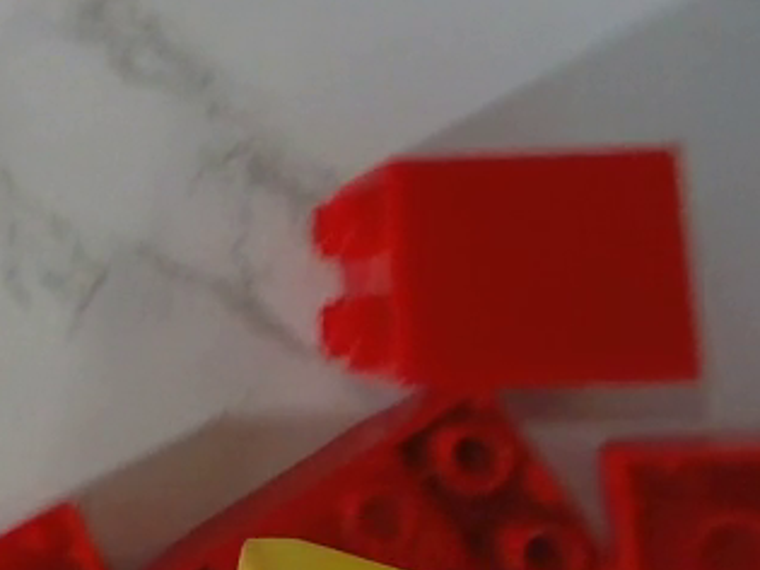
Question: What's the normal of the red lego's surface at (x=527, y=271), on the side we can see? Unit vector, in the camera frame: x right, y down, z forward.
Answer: x=0.27, y=-0.04, z=-0.96

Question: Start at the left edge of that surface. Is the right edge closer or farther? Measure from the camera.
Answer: farther

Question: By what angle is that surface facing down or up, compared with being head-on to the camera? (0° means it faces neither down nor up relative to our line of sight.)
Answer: up by 3°

